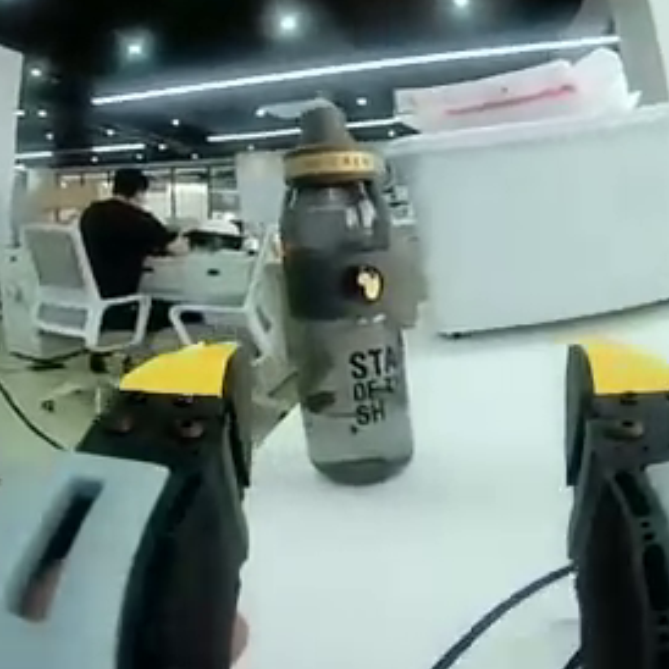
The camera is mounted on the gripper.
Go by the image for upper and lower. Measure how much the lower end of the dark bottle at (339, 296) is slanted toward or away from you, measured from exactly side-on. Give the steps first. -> Ends: lower (366, 483); upper (322, 106)
Axis, upper to lower (right, down, forward): [0.11, 0.98, 0.14]
Result: 5° away
